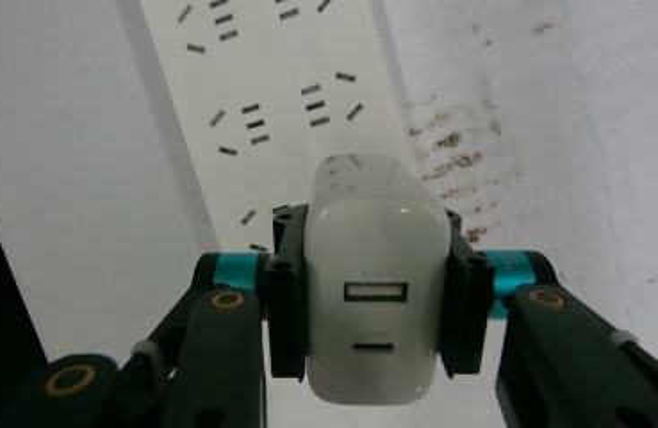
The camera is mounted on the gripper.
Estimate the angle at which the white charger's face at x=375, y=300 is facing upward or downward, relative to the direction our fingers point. 1 degree upward
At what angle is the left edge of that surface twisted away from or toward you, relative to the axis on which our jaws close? 2 degrees away from me
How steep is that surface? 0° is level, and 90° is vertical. 9 degrees
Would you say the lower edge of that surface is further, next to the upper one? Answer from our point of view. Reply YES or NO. YES
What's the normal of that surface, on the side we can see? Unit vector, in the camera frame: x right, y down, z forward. [-0.02, 0.28, -0.96]
